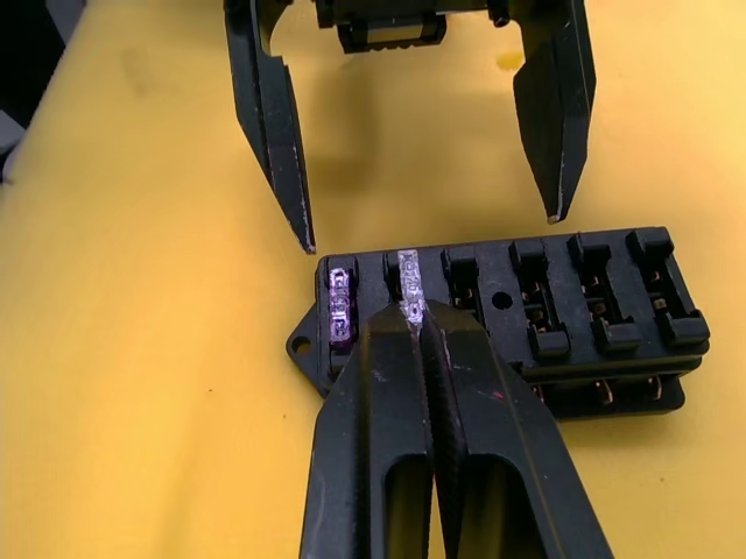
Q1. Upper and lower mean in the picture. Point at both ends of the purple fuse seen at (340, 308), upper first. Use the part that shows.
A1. (339, 268) and (341, 348)

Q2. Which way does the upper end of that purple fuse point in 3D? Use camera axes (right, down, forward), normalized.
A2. x=-0.07, y=-0.86, z=0.50

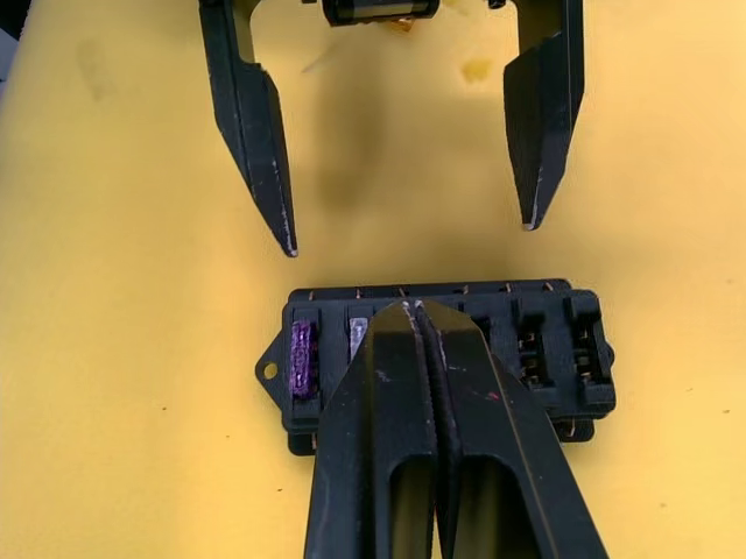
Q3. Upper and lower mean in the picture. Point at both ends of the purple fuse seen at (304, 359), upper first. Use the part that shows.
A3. (304, 320) and (303, 399)

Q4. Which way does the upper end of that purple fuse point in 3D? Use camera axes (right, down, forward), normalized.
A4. x=-0.03, y=-0.96, z=0.29

